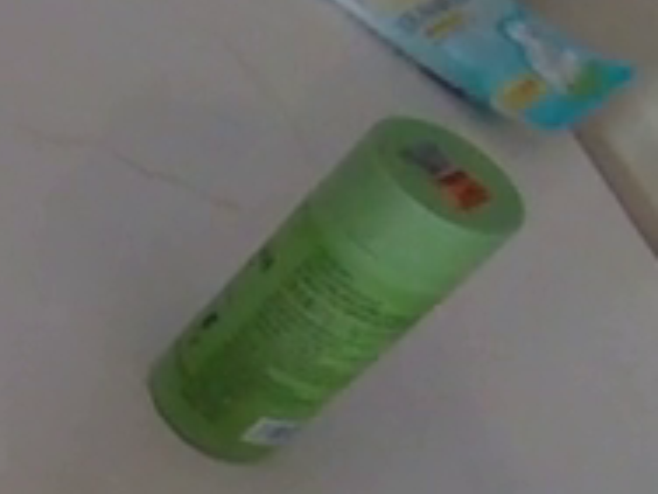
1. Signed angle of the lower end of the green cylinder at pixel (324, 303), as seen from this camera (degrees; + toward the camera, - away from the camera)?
-27
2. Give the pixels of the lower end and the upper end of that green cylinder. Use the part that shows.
(187, 441) and (479, 148)
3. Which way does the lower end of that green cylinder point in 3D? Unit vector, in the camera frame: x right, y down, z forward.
[-0.58, 0.69, 0.43]
